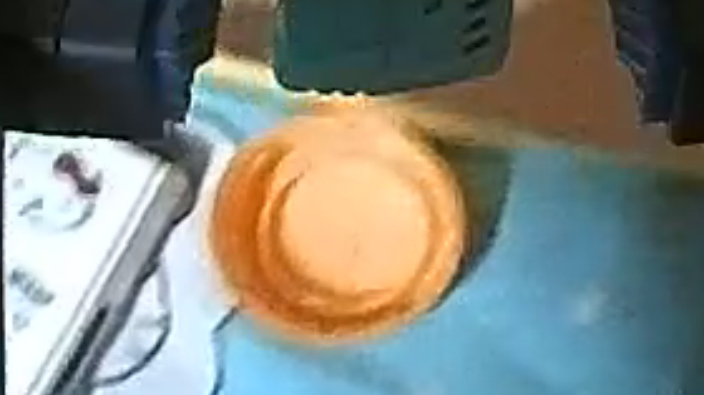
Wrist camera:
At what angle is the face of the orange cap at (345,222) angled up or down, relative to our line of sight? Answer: 6° down
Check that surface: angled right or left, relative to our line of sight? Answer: left
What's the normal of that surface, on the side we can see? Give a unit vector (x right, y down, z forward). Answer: (-0.23, 0.08, -0.97)
